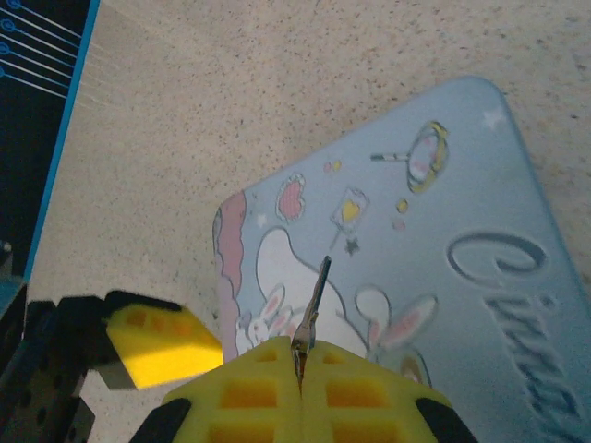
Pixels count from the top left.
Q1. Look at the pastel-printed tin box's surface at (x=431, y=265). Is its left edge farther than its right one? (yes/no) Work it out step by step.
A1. Normal (right, down, forward): x=-0.63, y=-0.16, z=-0.76
Result: Yes.

